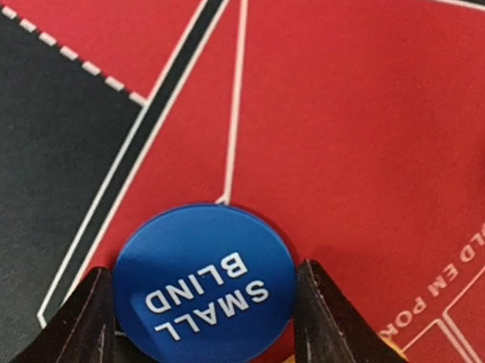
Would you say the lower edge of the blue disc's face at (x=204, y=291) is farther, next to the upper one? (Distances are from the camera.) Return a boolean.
true

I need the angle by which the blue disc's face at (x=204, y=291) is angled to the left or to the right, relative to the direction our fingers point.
0°

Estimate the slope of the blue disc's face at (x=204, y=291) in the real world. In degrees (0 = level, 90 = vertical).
1°

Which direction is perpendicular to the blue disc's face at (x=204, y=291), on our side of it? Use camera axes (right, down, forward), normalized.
[0.11, 0.12, -0.99]

